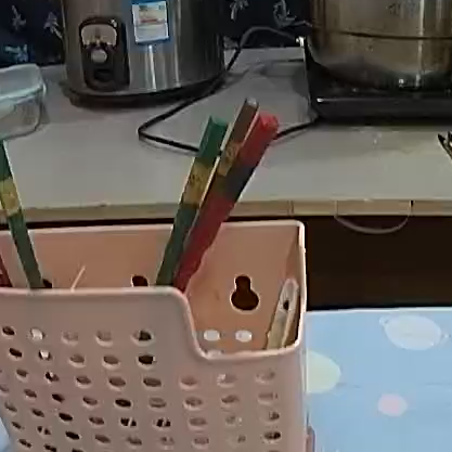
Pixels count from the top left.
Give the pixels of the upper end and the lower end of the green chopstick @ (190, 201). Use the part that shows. (220, 118) and (161, 286)
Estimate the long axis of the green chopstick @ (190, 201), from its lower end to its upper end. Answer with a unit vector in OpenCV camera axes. x=0.31, y=-0.80, z=-0.52
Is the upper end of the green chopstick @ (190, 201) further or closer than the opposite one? closer
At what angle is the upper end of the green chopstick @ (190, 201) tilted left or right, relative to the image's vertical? right by 19 degrees
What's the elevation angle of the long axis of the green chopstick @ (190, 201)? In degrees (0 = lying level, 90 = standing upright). 66 degrees
